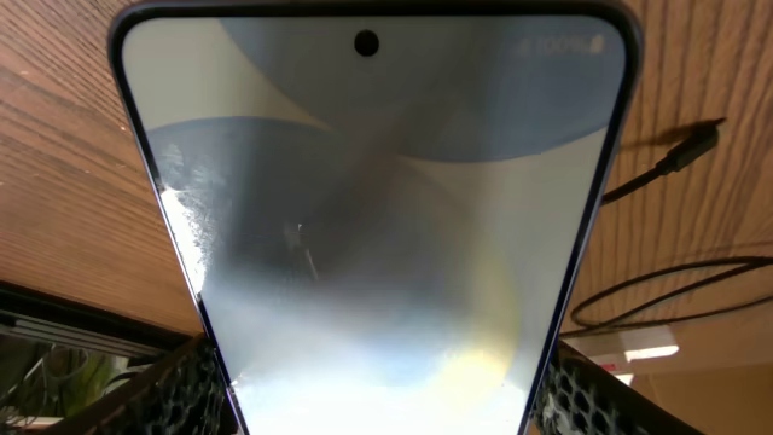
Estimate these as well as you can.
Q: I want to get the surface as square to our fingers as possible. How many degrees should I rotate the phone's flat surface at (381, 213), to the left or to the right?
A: turn it 2° right
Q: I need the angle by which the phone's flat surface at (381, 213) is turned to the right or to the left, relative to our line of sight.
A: 4° left
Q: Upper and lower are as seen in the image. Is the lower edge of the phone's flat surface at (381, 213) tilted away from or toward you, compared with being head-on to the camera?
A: away
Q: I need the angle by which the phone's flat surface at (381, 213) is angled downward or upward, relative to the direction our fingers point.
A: 3° down
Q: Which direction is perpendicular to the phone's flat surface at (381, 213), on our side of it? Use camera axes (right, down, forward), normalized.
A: (-0.05, 0.48, -0.88)
